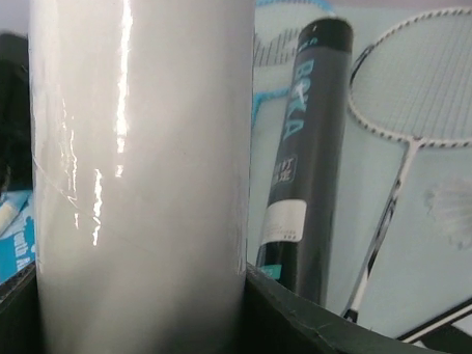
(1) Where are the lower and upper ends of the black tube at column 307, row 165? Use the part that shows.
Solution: column 287, row 298 and column 329, row 17
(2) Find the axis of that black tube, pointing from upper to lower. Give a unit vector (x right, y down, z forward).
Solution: [-0.18, 0.80, -0.57]
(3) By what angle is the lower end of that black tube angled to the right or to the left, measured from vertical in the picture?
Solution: 8° left
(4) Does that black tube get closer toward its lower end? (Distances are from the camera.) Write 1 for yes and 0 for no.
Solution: 1
